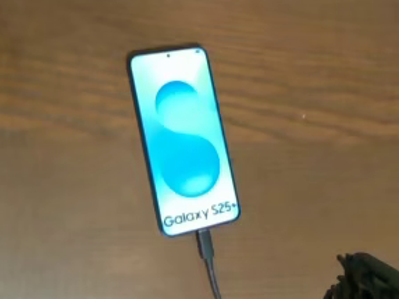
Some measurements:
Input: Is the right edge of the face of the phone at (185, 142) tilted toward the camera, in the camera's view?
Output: No.
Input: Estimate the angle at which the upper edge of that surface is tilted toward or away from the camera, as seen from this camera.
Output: Away by 5°.
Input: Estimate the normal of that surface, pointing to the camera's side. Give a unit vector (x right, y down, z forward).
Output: (0.40, -0.07, -0.91)
